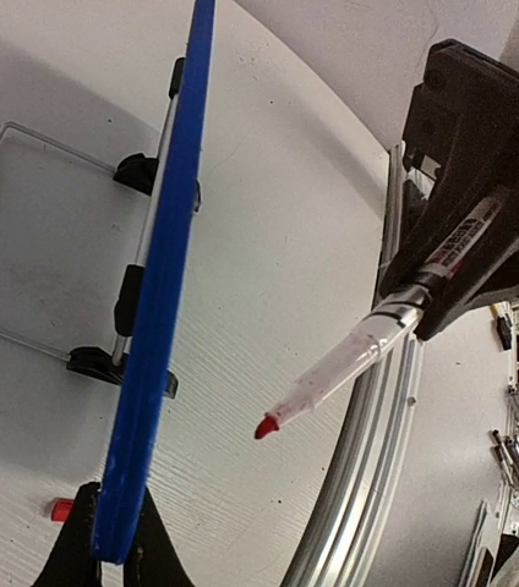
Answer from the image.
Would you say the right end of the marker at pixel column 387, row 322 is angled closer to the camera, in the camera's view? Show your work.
Ends: right column 503, row 188; left column 255, row 437
Axis, left to right (right, down, forward): (0.75, -0.55, 0.37)
Result: no
